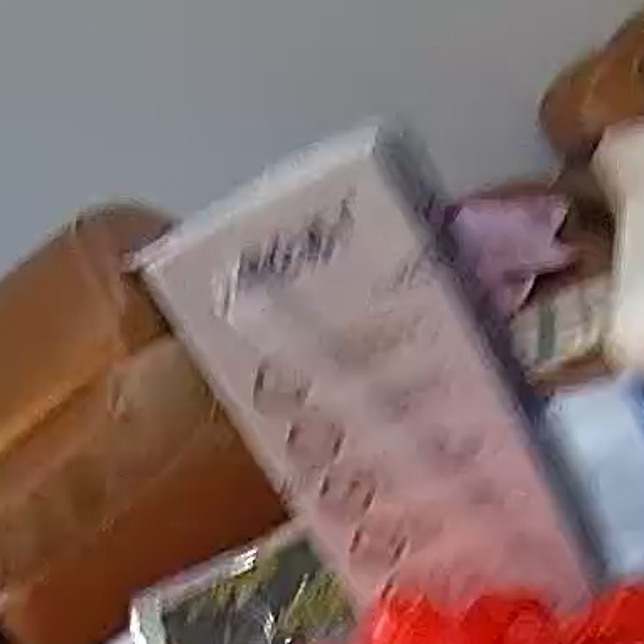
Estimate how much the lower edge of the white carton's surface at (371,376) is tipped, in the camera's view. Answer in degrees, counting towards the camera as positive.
-17
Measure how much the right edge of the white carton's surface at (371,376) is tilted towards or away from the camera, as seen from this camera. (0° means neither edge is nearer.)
towards the camera by 9 degrees
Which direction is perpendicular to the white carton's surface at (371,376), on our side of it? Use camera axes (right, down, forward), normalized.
(-0.19, 0.23, -0.95)
